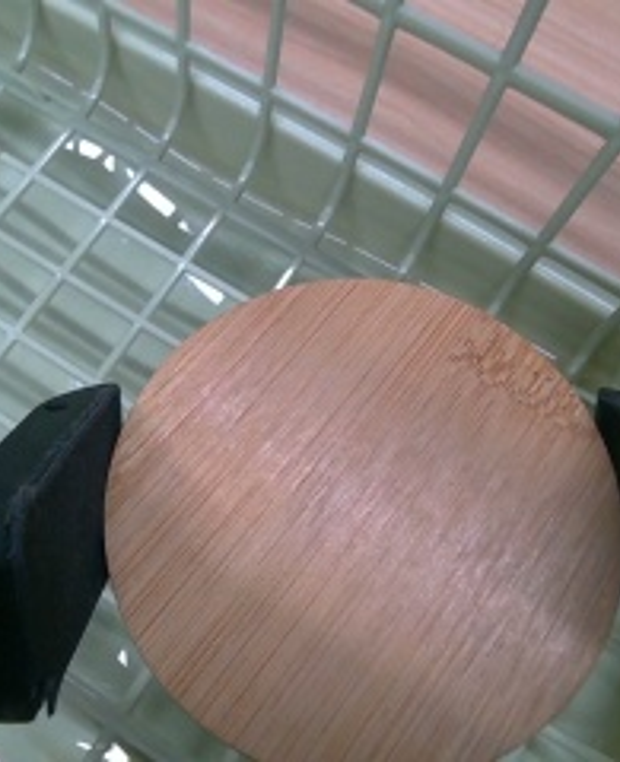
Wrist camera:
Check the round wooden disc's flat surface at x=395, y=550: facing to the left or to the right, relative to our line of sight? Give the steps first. Normal (right, down, forward): [0.10, -0.38, -0.92]
Result: Right
